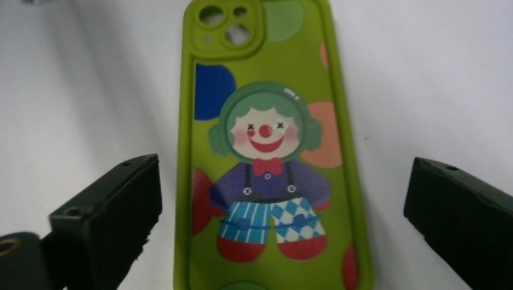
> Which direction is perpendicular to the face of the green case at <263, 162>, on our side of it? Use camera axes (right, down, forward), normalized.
x=-0.03, y=-0.28, z=-0.96
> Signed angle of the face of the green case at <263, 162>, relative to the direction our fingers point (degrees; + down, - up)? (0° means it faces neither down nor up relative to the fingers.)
-34
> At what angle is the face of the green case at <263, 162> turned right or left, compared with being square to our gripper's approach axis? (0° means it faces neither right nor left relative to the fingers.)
2 degrees left
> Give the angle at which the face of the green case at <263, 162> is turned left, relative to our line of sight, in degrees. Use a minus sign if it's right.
0
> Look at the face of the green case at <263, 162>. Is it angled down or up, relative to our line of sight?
up
